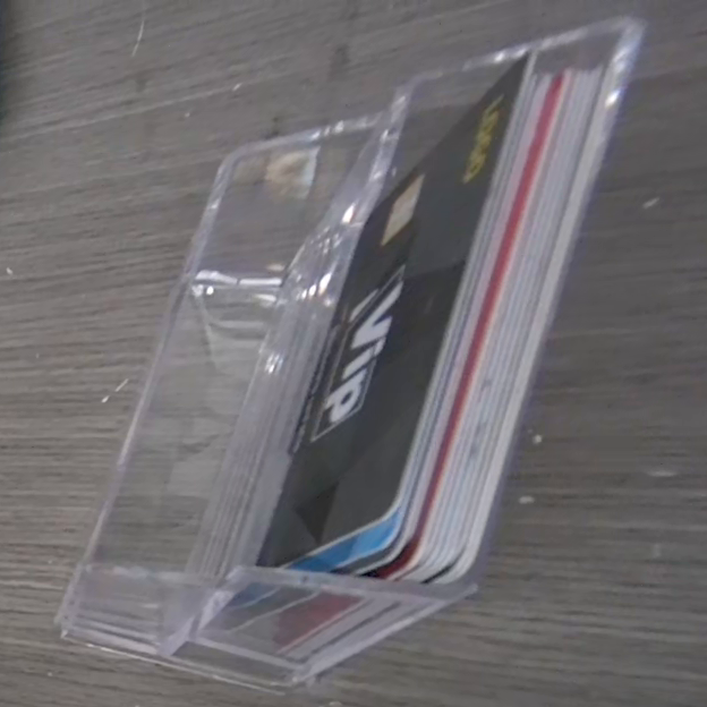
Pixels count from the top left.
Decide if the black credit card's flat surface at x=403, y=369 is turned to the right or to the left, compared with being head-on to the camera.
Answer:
To the left
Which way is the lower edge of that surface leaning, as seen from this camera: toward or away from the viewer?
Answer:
Toward the viewer
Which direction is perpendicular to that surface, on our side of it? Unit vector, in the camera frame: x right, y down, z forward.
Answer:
(-0.81, -0.44, -0.39)
